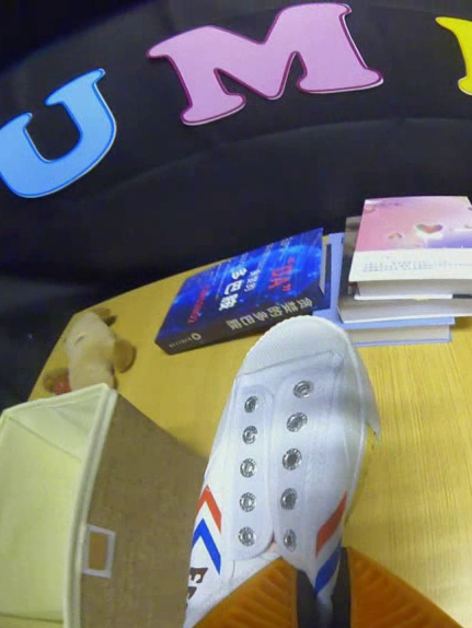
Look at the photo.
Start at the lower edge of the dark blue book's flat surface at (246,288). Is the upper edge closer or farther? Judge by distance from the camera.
farther
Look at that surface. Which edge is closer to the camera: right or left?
the right edge
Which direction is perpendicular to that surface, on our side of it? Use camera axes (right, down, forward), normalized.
x=-0.53, y=-0.68, z=-0.51
